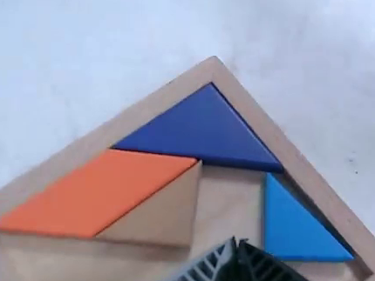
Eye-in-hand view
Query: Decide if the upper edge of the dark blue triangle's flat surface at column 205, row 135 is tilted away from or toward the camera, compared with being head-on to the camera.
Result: Away
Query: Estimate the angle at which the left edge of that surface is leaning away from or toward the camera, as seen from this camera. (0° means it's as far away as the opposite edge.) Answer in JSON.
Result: {"direction": "none", "degrees": 0}
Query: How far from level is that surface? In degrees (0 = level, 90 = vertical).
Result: 1°
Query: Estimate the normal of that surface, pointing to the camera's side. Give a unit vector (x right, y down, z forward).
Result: (-0.04, -0.35, -0.93)
